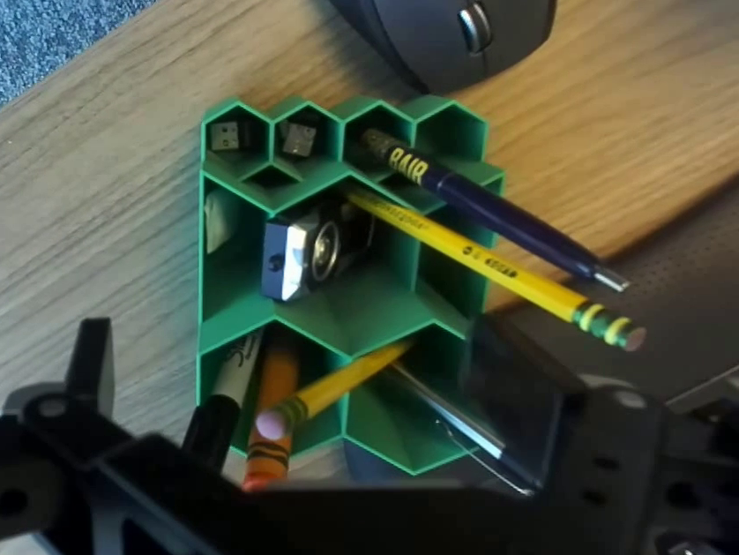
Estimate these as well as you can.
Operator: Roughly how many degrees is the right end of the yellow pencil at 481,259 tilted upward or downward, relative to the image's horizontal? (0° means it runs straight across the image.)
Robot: down by 28 degrees
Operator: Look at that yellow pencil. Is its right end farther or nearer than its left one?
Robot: nearer
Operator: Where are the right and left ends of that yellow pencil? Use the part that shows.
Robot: 642,343 and 346,188
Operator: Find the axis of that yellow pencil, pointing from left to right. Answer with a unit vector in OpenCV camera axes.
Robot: [0.58, 0.42, -0.70]
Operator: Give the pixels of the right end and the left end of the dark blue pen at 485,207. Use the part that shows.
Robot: 625,289 and 362,135
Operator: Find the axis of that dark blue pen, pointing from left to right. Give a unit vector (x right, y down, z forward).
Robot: [0.57, 0.51, -0.64]
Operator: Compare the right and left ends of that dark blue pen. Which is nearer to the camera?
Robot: right
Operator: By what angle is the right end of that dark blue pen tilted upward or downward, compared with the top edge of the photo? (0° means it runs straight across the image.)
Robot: down by 30 degrees
